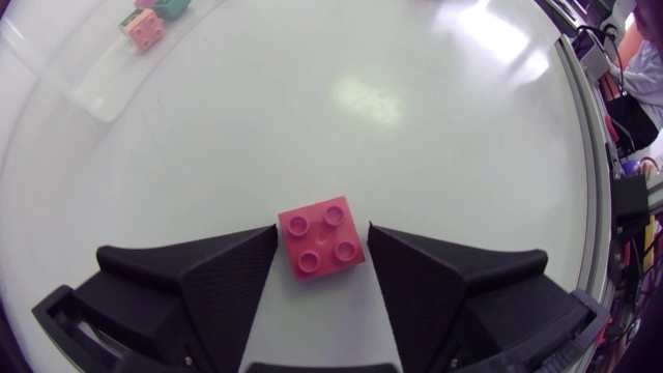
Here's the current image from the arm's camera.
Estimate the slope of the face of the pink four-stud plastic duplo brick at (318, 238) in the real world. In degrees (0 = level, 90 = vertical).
3°
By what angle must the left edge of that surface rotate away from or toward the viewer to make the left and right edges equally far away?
turn it away from the viewer by 2°
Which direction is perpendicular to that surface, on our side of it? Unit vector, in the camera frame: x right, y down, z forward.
(0.08, -0.20, -0.98)
